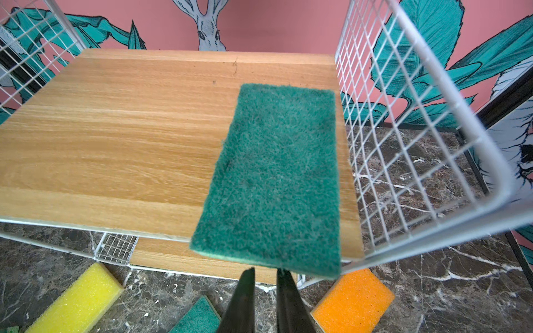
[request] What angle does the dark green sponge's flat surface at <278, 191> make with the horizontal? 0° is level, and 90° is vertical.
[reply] 2°
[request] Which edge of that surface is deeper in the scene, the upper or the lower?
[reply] Upper
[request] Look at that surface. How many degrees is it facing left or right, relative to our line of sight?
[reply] 0°
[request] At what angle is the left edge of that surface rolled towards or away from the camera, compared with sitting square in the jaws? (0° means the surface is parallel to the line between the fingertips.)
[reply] Away by 4°
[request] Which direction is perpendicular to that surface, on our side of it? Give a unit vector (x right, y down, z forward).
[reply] (-0.06, -0.54, -0.84)
